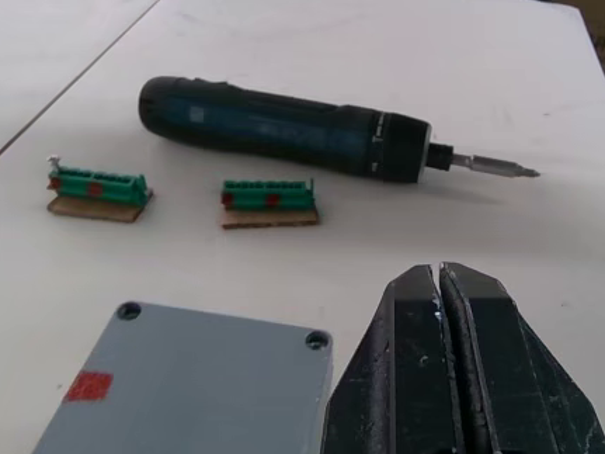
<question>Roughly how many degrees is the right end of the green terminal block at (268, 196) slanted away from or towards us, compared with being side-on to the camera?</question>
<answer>away by 2°</answer>
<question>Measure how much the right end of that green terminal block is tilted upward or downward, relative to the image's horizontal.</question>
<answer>up by 1°</answer>
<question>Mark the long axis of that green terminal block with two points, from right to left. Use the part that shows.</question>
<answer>(313, 195) and (221, 197)</answer>
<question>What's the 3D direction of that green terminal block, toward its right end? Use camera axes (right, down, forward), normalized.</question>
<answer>(1.00, -0.03, 0.08)</answer>
